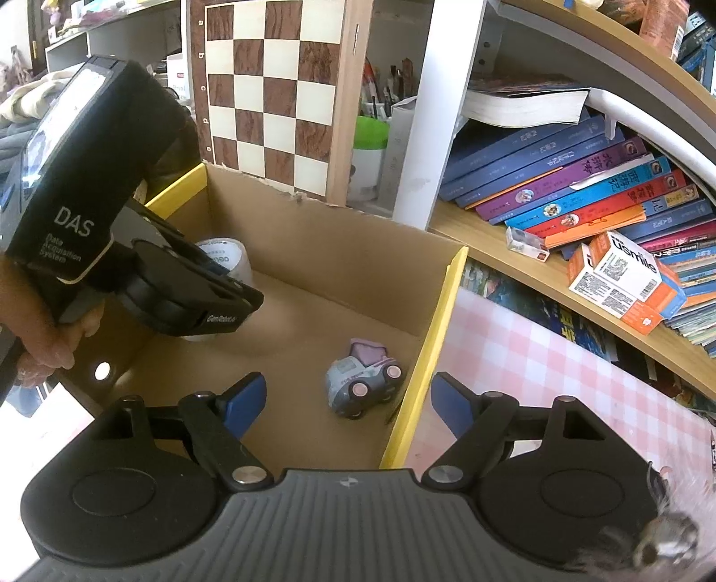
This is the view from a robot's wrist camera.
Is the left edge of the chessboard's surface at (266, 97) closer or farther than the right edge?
farther
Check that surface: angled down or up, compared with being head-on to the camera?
down
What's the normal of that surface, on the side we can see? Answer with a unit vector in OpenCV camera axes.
x=-0.41, y=0.64, z=-0.65
